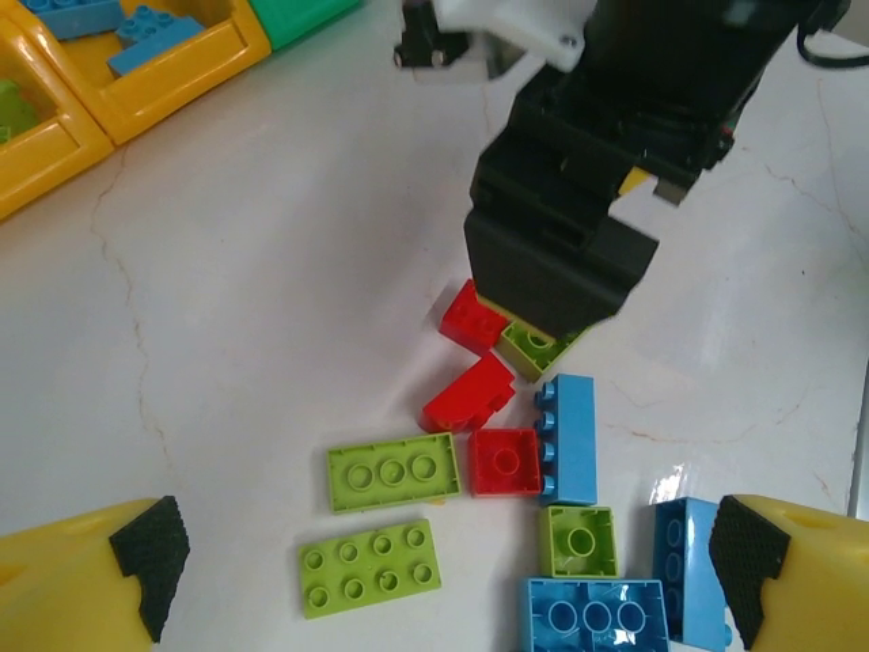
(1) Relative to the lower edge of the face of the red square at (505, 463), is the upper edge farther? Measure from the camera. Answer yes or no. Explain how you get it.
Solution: Normal (right, down, forward): x=0.05, y=-0.40, z=-0.91
Result: yes
